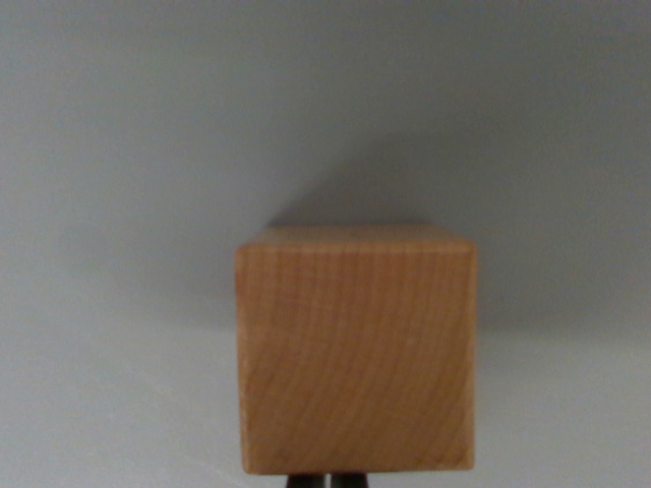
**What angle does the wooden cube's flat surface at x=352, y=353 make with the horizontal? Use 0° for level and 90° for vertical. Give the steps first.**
Normal (right, down, forward): [-0.03, 0.13, -0.99]
Up: [0.00, 0.10, -0.99]
Result: 2 degrees.

